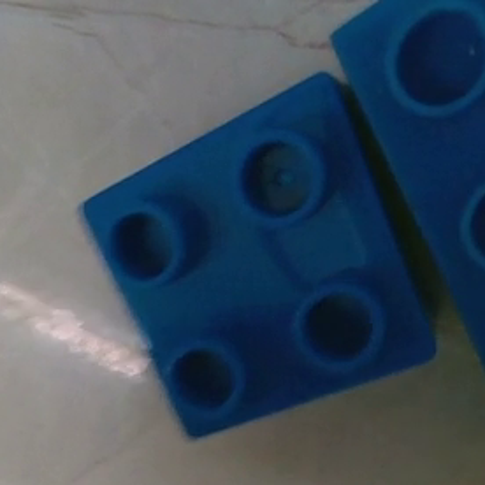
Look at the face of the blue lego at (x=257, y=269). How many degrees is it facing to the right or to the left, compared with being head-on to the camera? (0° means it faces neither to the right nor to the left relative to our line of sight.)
to the left by 13 degrees
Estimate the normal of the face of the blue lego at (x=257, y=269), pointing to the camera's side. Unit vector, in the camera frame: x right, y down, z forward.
x=-0.24, y=0.07, z=-0.97
